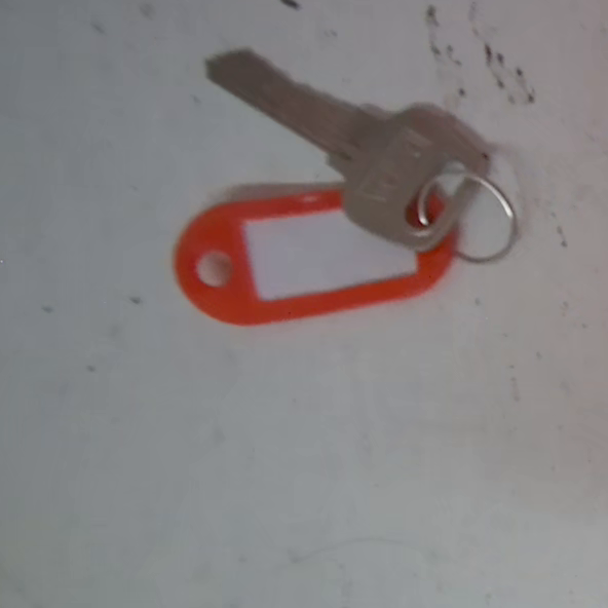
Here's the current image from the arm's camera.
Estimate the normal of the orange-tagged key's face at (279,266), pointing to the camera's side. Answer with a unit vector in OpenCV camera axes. (-0.49, -0.01, -0.87)
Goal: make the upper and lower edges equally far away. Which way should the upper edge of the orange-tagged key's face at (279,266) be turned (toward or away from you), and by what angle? Turn it 3 degrees toward me.
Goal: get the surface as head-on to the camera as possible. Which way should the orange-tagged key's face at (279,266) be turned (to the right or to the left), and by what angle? Turn it 30 degrees right.
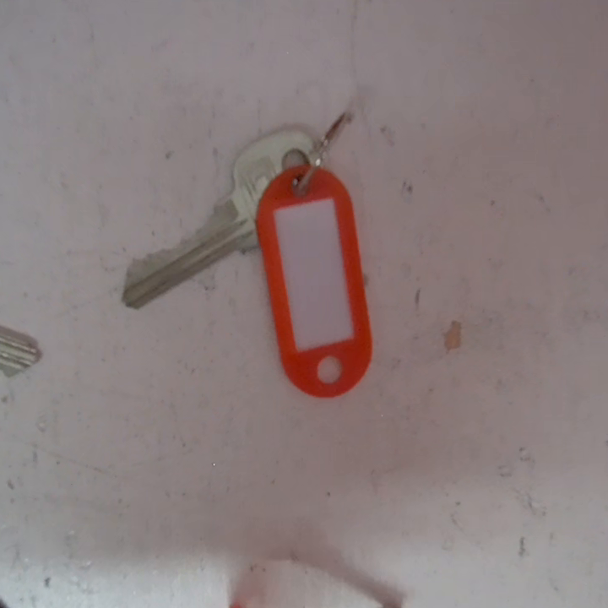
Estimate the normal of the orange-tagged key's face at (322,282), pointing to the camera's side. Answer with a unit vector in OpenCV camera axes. (0.21, 0.00, -0.98)
